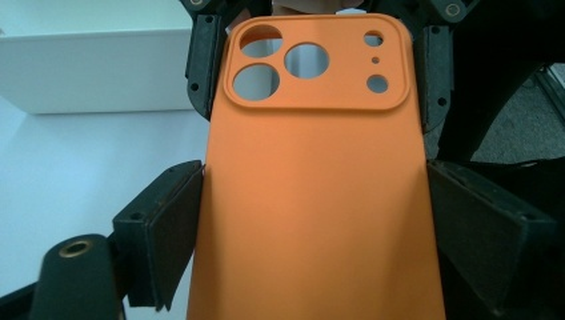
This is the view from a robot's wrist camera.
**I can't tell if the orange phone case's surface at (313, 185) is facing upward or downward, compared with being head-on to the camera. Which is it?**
Up.

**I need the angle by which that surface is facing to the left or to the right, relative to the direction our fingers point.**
5° left.

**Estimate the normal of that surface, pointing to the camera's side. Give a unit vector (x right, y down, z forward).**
x=-0.07, y=-0.27, z=-0.96

